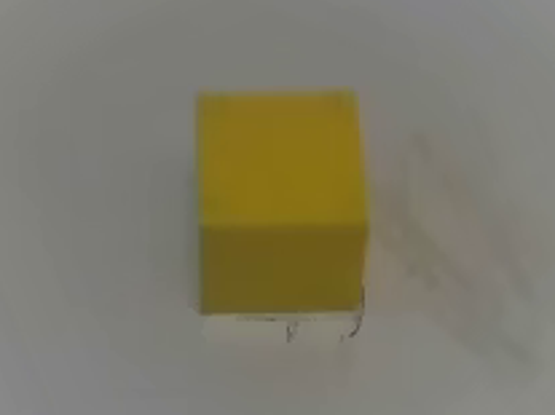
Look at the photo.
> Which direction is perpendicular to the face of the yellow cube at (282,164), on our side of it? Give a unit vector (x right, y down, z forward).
x=0.03, y=-0.56, z=-0.83
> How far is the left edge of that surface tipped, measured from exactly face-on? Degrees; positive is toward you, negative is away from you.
2
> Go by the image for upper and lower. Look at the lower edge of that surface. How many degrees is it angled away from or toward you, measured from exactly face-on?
Toward by 35°.
